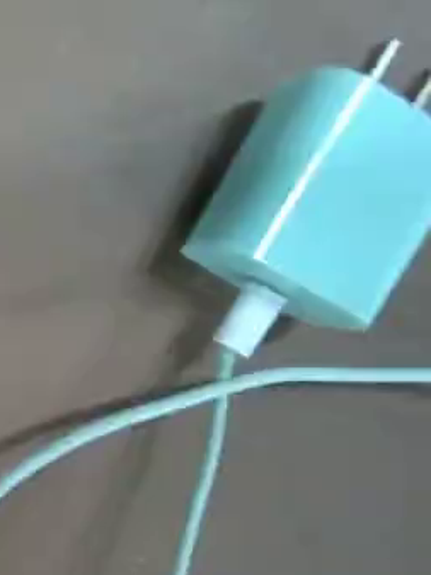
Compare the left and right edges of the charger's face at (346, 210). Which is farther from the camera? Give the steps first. Normal (right, down, forward): [0.48, 0.03, -0.87]
Result: Right
